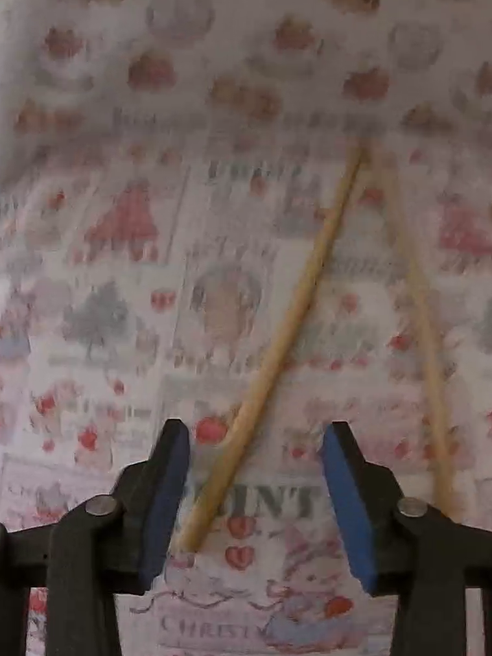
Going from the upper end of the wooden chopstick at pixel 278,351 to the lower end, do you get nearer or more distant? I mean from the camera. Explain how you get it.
Ends: lower 186,553; upper 362,146
Axis, upper to lower (right, down, forward): (-0.39, 0.79, -0.47)
Result: Nearer
